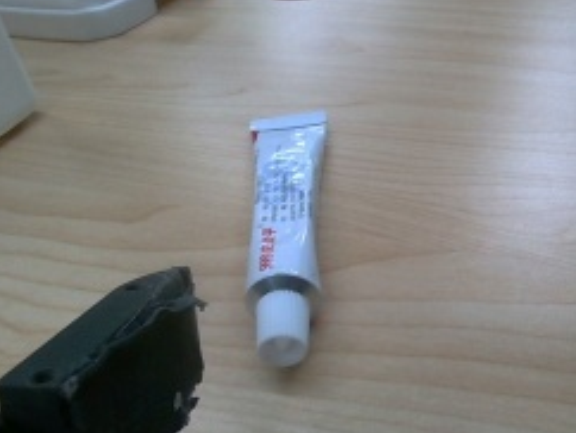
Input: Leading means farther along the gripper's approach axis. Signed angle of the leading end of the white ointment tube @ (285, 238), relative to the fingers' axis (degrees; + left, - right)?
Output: 7
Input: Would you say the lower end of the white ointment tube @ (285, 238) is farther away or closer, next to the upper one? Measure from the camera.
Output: closer
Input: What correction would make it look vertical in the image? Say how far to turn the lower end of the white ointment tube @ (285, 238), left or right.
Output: turn it right by 3°
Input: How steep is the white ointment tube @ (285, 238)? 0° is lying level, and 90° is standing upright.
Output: 3°
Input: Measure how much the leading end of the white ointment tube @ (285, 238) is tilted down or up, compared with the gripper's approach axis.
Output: up by 24°
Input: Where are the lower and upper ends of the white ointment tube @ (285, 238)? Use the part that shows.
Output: (279, 365) and (291, 109)
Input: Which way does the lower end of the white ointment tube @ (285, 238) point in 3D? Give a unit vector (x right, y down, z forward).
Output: (-0.03, 0.58, -0.81)
